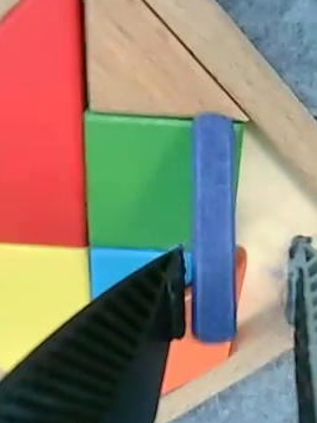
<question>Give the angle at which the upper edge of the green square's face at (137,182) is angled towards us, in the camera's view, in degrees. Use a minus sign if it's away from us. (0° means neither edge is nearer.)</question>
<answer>29</answer>
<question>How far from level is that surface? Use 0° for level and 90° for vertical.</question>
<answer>1°</answer>
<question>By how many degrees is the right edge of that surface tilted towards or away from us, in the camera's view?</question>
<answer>Towards by 7°</answer>
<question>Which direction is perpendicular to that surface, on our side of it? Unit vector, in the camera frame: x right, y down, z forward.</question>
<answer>x=-0.08, y=0.53, z=-0.84</answer>
